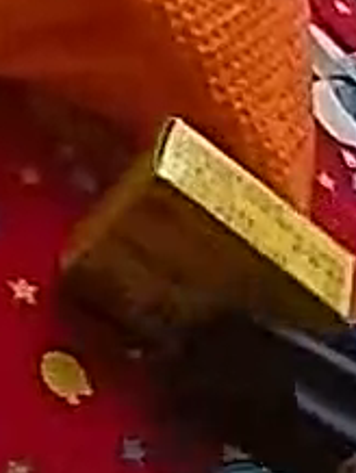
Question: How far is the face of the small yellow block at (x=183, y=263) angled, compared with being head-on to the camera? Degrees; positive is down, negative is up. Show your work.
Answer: Normal (right, down, forward): [-0.15, 0.61, -0.78]
Result: 39

